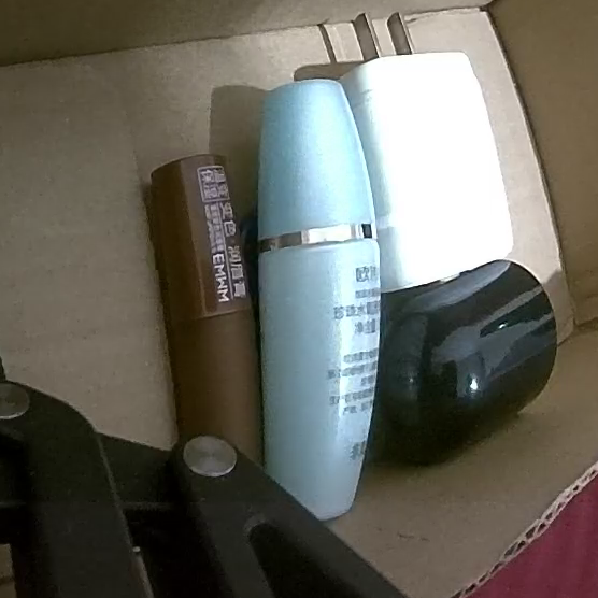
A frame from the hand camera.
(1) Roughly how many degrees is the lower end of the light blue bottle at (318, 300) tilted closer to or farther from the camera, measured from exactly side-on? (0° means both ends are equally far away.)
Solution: farther by 2 degrees
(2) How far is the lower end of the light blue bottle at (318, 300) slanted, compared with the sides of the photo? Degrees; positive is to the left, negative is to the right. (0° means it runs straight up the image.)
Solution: 0
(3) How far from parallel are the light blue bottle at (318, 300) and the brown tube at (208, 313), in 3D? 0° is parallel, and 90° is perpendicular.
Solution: 9 degrees
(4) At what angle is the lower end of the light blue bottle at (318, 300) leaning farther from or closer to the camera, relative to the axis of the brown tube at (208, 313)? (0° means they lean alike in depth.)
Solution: closer by 3 degrees
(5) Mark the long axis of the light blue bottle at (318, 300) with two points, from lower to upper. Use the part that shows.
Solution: (304, 520) and (301, 80)
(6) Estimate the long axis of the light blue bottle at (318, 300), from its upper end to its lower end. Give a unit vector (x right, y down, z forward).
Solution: [0.05, 1.00, 0.03]
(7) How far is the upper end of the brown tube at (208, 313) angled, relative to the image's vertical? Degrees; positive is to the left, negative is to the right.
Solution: 9
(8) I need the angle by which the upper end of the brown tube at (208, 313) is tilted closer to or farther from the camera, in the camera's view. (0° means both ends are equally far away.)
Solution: closer by 4 degrees
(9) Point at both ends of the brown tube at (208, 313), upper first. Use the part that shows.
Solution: (180, 159) and (226, 467)
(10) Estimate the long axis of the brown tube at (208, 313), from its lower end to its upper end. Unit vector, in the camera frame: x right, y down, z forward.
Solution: [-0.20, -0.98, -0.07]
